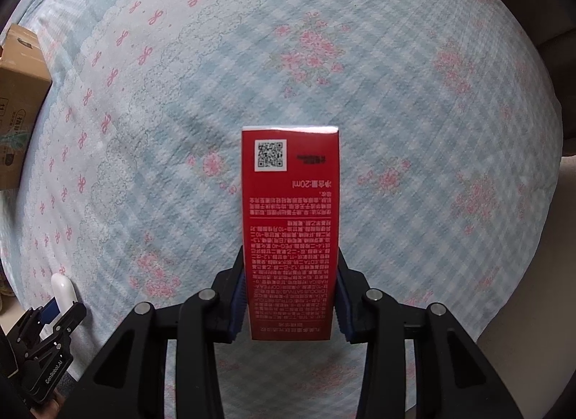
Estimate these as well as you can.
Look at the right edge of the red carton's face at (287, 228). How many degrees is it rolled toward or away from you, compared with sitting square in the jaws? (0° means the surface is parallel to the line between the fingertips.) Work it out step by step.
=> Normal (right, down, forward): x=-0.03, y=0.14, z=-0.99
Line between the fingertips: x=1.00, y=0.00, z=0.00
Result: Toward by 2 degrees.
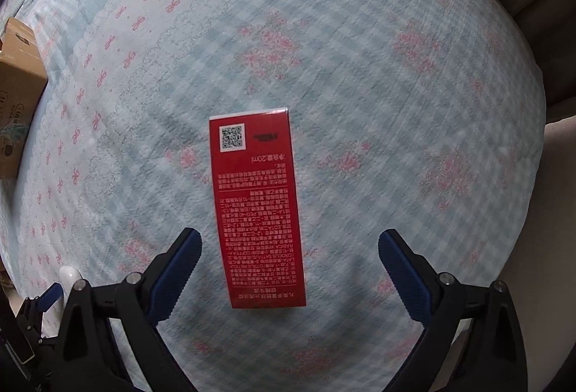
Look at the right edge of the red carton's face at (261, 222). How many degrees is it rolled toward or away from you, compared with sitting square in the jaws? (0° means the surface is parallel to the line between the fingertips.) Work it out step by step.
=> Normal (right, down, forward): x=-0.06, y=0.10, z=-0.99
Line between the fingertips: x=1.00, y=0.00, z=0.00
Result: Toward by 4 degrees.
